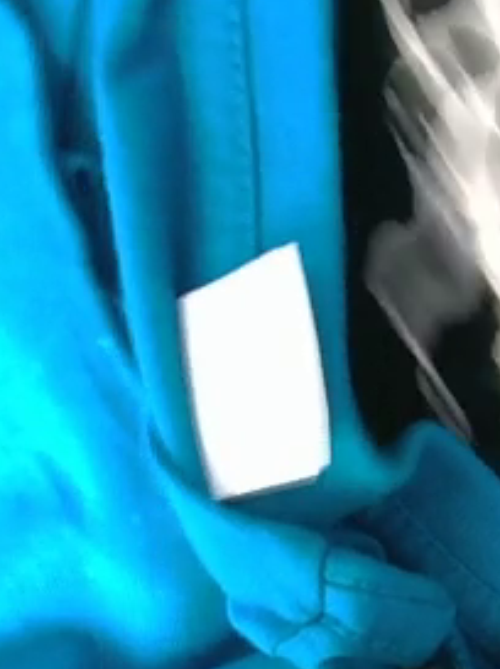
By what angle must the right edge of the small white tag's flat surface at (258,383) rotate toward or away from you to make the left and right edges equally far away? Turn it 34 degrees away from me.
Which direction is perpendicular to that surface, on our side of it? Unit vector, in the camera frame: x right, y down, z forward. [-0.56, 0.05, -0.83]
